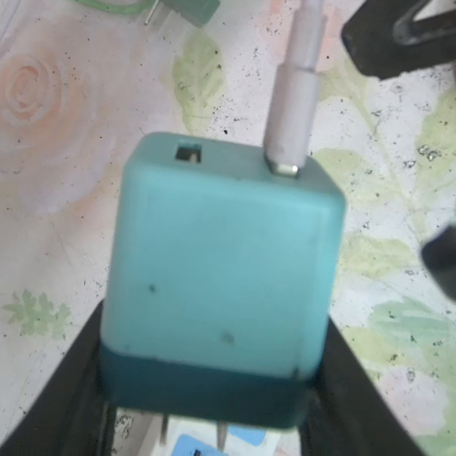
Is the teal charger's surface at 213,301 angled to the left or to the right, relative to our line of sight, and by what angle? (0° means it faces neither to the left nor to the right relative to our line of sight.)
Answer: 0 degrees.
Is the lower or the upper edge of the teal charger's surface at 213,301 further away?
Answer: Lower.
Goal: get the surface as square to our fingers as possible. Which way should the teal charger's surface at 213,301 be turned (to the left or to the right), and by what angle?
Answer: Turn it right by 1 degree.
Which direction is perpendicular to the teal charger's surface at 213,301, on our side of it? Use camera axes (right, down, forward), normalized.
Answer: x=0.04, y=0.41, z=-0.91
